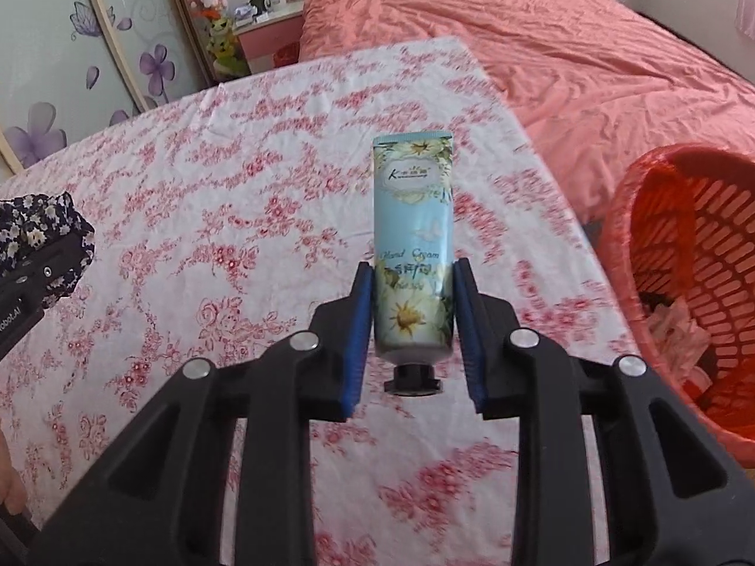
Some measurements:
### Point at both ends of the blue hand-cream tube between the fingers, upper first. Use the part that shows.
(x=412, y=130) and (x=414, y=366)

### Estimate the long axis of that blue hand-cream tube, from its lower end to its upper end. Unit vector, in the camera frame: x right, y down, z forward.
[0.03, -0.96, 0.27]

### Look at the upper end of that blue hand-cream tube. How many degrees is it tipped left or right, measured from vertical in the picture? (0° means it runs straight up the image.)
0 deg.

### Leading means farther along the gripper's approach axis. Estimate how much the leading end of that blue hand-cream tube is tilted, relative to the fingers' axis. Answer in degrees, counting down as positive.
-44

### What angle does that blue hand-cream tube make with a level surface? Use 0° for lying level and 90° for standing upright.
15 deg.

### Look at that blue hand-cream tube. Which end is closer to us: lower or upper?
Lower.

